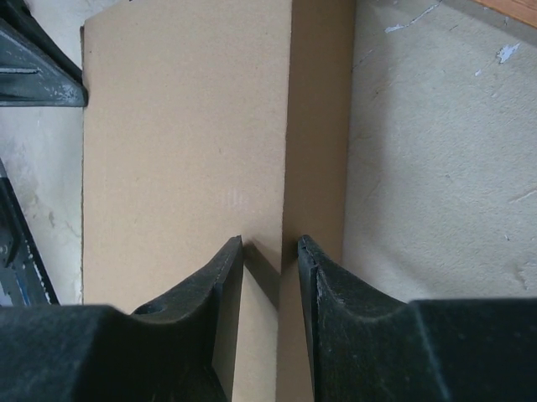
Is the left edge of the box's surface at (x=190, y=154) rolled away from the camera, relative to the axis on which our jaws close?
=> yes
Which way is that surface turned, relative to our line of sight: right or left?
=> left
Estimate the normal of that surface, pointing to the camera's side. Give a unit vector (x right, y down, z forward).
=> (-0.60, 0.03, -0.80)
